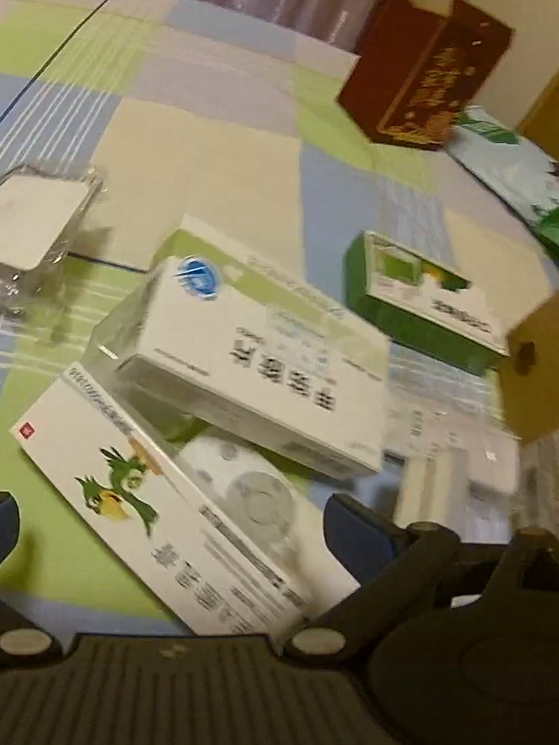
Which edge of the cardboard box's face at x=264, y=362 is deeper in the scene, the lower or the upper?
Upper
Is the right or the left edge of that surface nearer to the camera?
Left
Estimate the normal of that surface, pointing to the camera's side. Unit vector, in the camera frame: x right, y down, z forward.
[0.61, -0.30, -0.74]
